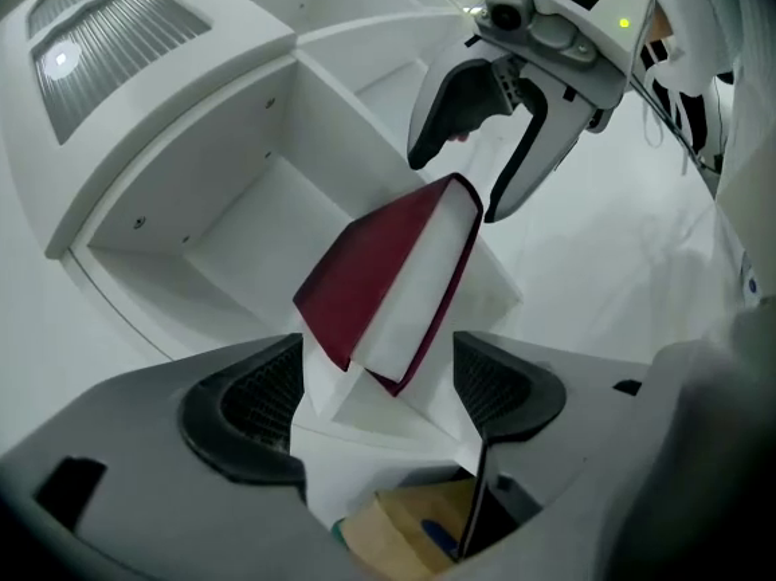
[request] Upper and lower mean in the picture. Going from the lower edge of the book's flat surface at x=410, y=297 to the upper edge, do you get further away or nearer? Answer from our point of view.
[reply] Nearer.
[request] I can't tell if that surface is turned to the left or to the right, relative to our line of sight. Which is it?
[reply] Right.
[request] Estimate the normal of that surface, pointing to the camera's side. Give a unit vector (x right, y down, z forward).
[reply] [0.50, 0.10, -0.86]
